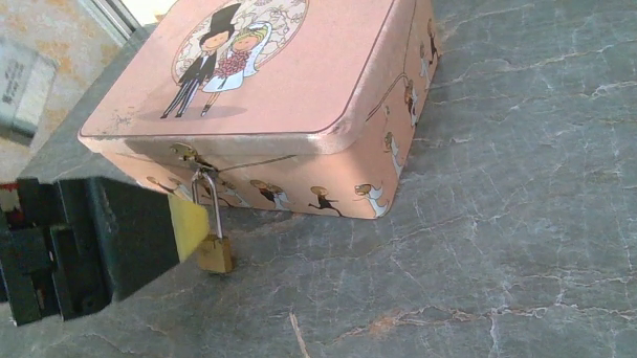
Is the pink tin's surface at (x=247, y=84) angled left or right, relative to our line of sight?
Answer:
Left
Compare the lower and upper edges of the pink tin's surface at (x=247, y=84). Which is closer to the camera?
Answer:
The lower edge
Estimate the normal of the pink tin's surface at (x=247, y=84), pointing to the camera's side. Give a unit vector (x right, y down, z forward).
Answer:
x=-0.41, y=-0.60, z=-0.69
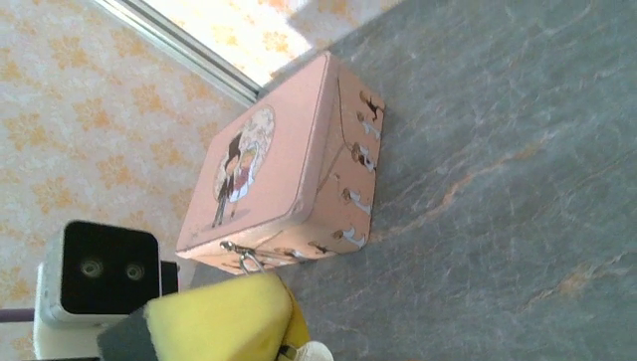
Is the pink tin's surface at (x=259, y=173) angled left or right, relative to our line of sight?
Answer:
Left
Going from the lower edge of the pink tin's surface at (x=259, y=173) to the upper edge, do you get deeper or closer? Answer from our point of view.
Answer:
Deeper
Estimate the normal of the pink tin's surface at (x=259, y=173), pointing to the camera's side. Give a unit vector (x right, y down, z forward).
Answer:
x=-0.73, y=-0.43, z=-0.53
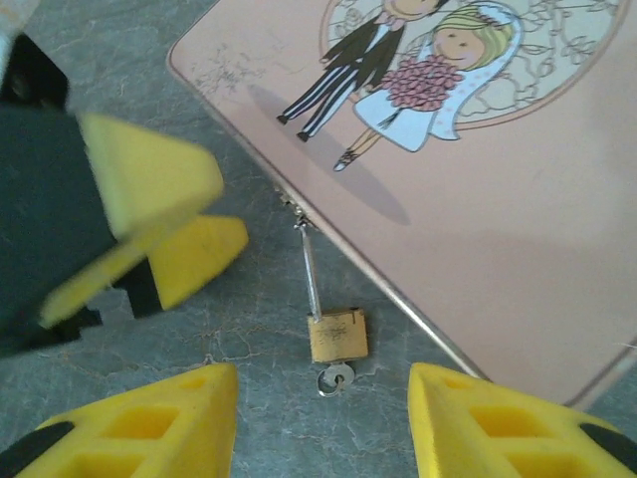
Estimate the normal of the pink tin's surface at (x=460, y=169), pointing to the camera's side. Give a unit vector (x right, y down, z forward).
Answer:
x=-0.35, y=-0.29, z=-0.89
